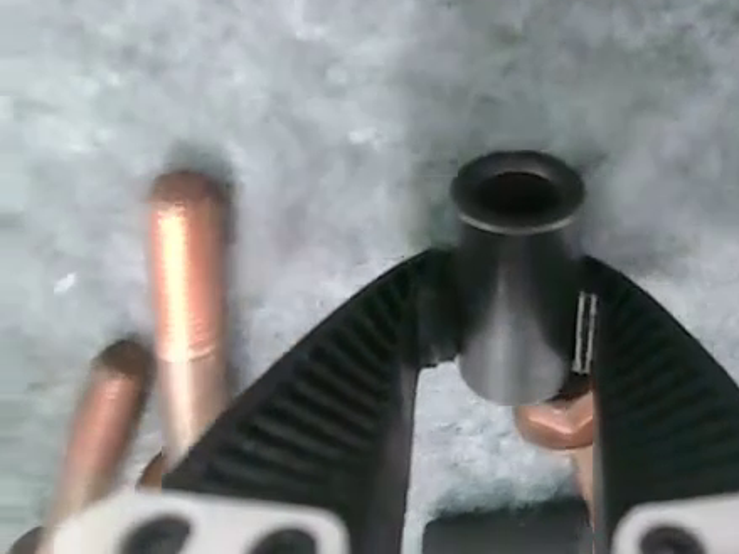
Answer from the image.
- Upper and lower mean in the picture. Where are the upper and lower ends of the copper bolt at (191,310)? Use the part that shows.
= (184,172) and (199,456)
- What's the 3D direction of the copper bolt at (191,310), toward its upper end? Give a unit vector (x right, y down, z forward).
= x=0.06, y=-0.75, z=-0.65
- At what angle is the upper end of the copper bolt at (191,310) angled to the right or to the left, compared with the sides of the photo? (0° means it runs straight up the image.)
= 3° left
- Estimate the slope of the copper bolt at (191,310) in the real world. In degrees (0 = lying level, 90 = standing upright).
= 4°
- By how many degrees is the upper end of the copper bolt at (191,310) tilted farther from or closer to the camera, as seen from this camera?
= 44° closer
